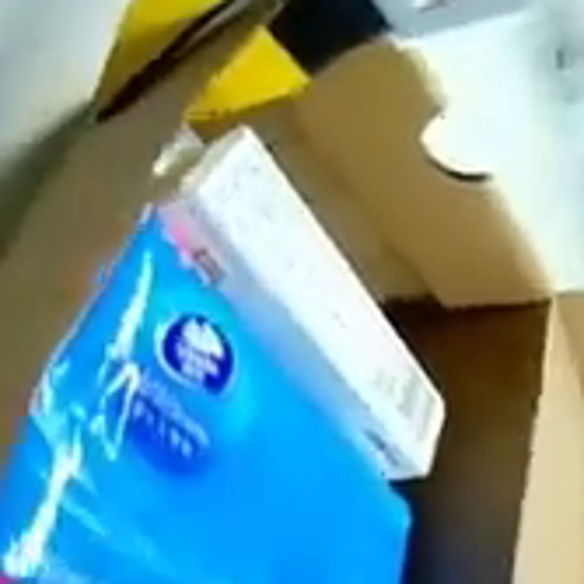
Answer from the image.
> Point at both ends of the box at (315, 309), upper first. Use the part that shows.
(195, 158) and (435, 466)
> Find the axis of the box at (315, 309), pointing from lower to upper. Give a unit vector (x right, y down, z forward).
[-0.55, -0.70, -0.45]
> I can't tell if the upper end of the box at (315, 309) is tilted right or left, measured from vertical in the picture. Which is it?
left
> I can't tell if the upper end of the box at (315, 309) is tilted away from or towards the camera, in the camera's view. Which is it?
towards
